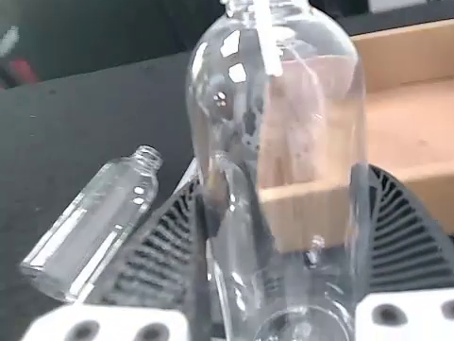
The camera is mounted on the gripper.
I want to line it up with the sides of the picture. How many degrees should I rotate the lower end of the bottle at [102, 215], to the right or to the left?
Turn it right by 39 degrees
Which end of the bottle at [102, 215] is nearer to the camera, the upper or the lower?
Lower
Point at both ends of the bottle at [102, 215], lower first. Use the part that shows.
[42, 291] and [155, 149]
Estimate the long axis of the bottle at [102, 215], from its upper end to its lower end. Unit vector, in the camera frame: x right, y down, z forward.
[-0.42, 0.71, -0.56]
